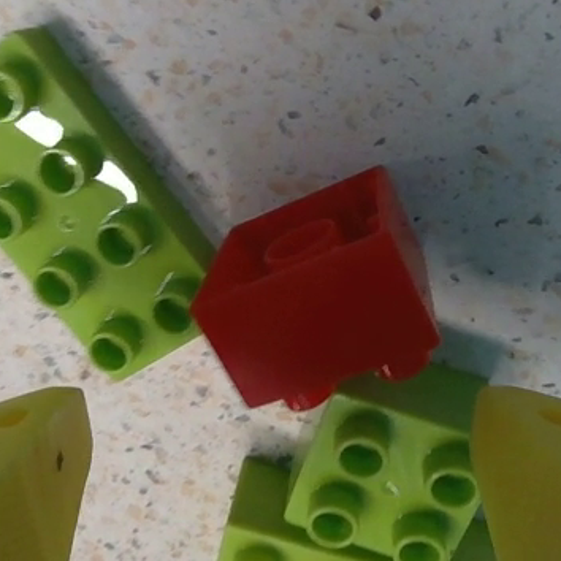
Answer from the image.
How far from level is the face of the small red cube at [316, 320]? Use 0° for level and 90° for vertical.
1°

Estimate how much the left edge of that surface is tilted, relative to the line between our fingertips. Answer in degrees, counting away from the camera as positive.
9

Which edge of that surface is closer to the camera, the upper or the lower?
the upper edge

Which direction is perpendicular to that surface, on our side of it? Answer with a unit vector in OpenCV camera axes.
x=-0.15, y=0.43, z=-0.89

